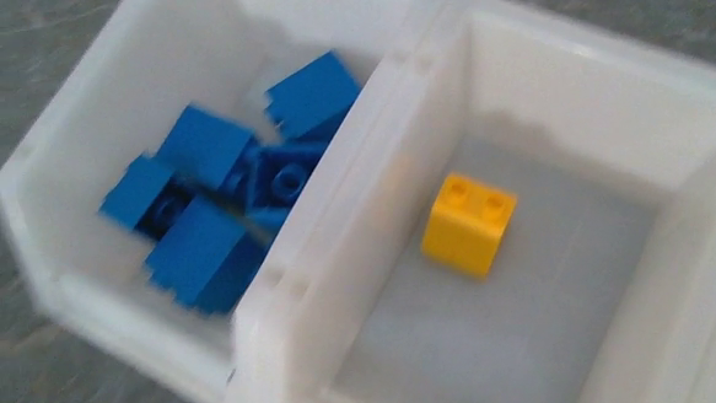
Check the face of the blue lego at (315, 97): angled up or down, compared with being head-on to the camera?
Up

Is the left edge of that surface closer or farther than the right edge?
Farther

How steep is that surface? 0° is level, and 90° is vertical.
1°

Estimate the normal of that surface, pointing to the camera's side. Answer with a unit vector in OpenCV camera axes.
(-0.20, -0.42, -0.89)

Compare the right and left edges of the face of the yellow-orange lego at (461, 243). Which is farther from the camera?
Left

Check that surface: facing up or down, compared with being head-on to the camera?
Down

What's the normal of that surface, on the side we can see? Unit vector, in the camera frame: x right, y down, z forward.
(-0.49, 0.65, -0.59)

